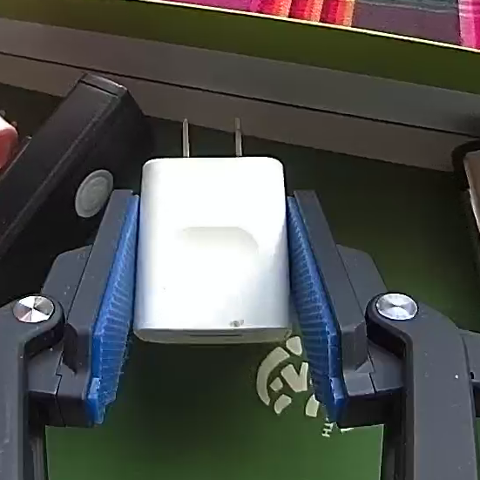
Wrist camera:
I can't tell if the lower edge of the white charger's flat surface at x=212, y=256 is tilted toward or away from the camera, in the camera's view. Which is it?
Toward.

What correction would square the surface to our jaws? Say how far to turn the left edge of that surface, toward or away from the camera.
Turn it toward the camera by 2°.

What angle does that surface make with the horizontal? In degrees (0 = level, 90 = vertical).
6°.

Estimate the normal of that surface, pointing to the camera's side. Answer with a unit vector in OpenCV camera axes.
x=0.02, y=-0.25, z=-0.97

